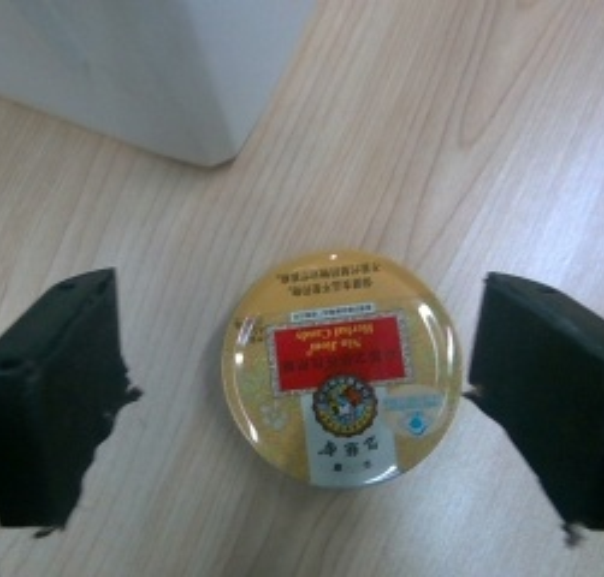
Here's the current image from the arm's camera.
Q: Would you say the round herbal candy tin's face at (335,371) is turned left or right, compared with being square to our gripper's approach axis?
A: Left
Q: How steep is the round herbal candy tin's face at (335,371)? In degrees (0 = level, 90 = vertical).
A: 1 deg
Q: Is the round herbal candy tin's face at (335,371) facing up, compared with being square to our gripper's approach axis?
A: Yes
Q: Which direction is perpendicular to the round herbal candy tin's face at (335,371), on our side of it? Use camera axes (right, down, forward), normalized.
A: [-0.03, -0.17, -0.98]
